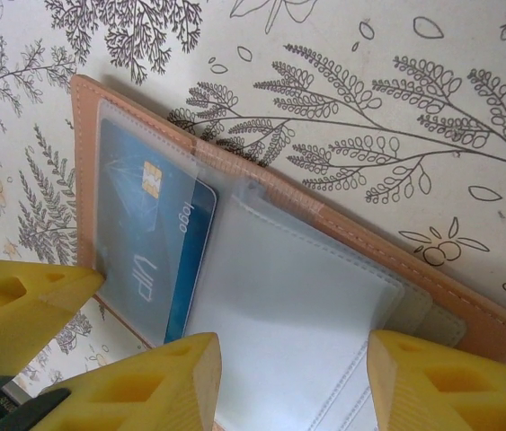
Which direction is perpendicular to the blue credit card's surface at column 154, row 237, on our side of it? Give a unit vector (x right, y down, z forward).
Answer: x=-0.61, y=0.28, z=-0.74
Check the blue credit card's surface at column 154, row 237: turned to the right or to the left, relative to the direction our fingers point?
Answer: Left
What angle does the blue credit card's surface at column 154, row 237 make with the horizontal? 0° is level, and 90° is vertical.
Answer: 1°
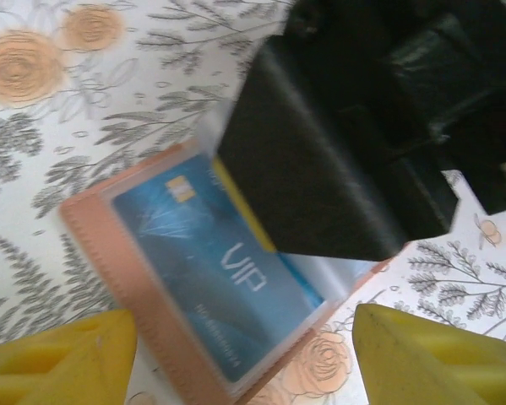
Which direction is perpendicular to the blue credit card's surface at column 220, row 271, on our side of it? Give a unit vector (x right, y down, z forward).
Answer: x=0.21, y=-0.26, z=-0.94
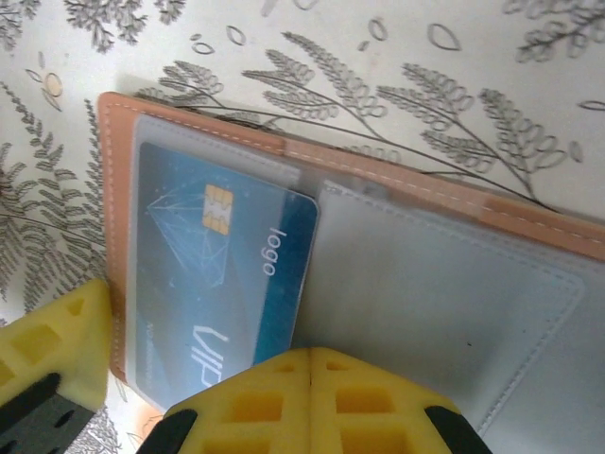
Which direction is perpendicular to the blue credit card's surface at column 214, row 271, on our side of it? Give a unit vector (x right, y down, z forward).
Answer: x=-0.43, y=0.23, z=-0.87
